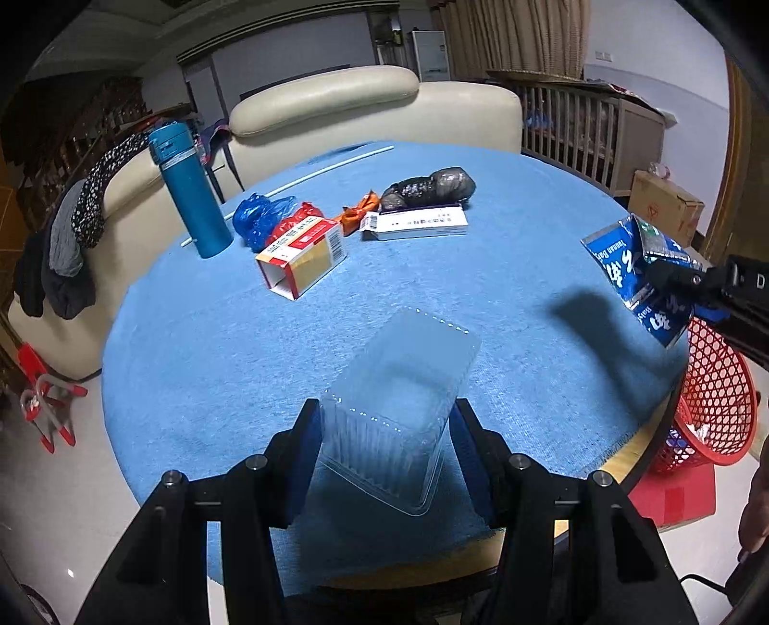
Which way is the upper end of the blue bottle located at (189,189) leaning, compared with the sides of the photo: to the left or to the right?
left

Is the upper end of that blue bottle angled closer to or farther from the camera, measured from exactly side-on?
closer

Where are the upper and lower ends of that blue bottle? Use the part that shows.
(165,124) and (219,253)

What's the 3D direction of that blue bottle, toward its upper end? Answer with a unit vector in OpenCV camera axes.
x=-0.12, y=-0.70, z=-0.70

